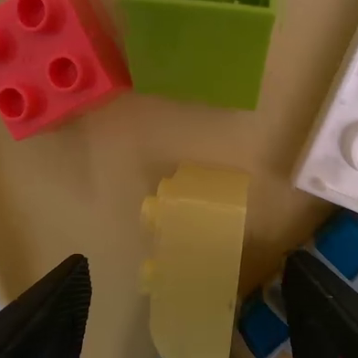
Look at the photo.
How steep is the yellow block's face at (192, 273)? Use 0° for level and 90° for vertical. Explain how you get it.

Normal (right, down, forward): x=-0.23, y=0.28, z=-0.93
Up: x=-0.20, y=0.28, z=-0.94
Result: 2°

